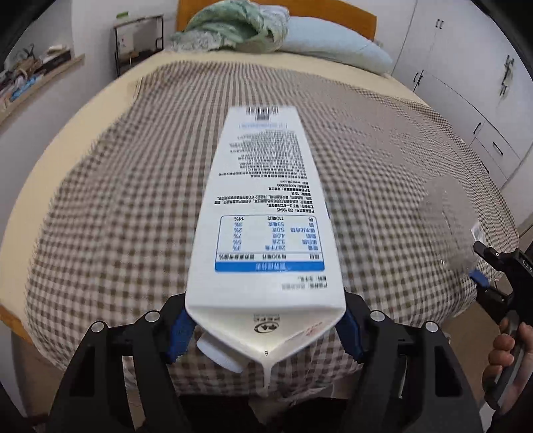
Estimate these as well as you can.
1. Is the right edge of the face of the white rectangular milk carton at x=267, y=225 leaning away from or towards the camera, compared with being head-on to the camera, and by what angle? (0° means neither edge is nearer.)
2 degrees away
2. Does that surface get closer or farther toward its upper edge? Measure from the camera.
farther
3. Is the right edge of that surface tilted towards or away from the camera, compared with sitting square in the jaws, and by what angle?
0 degrees
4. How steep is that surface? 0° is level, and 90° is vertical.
7 degrees
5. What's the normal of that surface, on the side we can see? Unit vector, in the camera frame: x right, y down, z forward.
x=0.02, y=-0.60, z=-0.80
